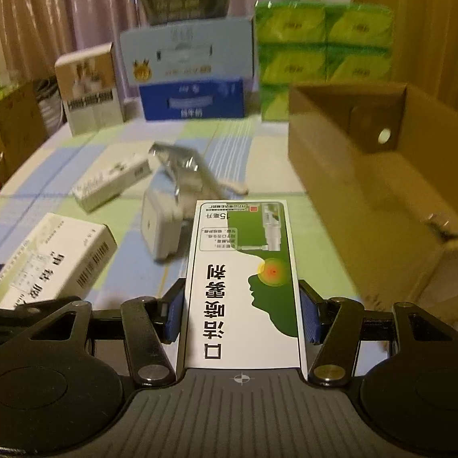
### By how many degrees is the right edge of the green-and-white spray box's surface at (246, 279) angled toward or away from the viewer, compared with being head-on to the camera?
2° toward the viewer

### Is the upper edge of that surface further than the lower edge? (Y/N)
Y

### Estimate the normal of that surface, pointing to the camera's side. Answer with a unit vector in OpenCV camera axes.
[-0.08, -0.71, -0.70]

